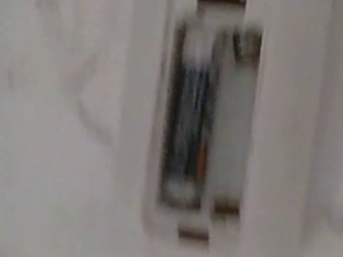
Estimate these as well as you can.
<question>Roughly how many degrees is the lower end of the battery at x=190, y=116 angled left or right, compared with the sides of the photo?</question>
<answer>4 deg left</answer>
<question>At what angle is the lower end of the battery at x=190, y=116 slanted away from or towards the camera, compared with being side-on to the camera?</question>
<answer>0 deg</answer>
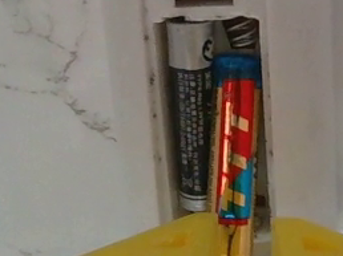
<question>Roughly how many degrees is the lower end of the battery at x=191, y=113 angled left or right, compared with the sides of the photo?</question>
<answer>2 deg right</answer>
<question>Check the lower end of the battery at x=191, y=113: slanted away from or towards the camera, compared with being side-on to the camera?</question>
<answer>away from the camera</answer>
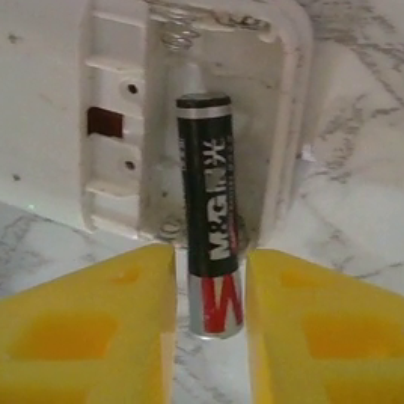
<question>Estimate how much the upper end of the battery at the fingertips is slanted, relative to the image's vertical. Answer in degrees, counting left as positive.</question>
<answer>4</answer>
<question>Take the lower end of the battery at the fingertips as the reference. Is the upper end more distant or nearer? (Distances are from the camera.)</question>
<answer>nearer</answer>
